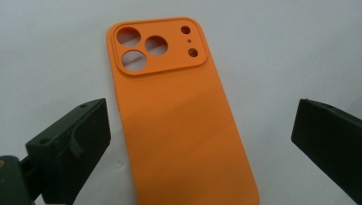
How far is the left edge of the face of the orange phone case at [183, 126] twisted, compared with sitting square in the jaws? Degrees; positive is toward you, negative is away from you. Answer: 10
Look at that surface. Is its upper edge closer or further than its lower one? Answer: further
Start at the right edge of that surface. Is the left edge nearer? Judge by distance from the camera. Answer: yes
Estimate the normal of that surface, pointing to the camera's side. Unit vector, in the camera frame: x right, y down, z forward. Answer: x=0.18, y=-0.28, z=-0.94
